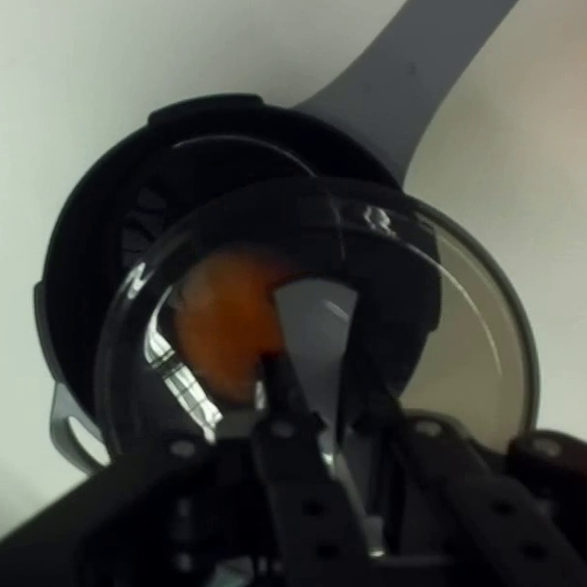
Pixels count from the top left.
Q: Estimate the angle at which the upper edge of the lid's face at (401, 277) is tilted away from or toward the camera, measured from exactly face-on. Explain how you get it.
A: Normal (right, down, forward): (0.09, 0.13, -0.99)
Result: 6 degrees toward the camera.
